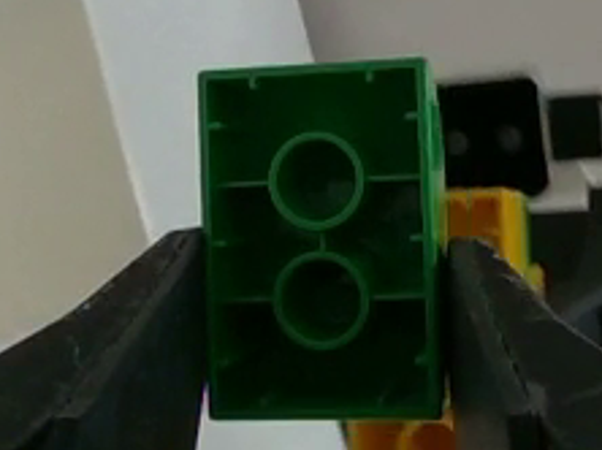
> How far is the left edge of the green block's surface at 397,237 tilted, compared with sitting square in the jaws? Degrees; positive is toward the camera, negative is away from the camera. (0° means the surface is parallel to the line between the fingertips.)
-6
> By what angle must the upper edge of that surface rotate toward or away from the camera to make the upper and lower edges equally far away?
Turn it toward the camera by 3 degrees.
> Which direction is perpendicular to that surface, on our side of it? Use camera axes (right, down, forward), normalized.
x=-0.19, y=-0.06, z=-0.98
